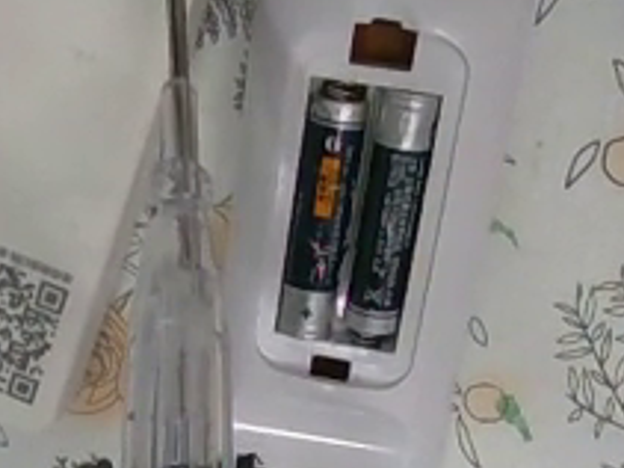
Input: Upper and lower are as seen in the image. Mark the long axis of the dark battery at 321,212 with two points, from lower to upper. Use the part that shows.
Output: 301,339 and 342,83
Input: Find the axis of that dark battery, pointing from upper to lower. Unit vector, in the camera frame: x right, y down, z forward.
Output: x=-0.15, y=0.95, z=0.28
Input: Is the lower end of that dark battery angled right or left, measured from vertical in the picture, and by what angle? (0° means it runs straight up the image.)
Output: Left by 9°.
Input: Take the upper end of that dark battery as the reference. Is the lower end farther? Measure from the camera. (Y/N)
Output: Y
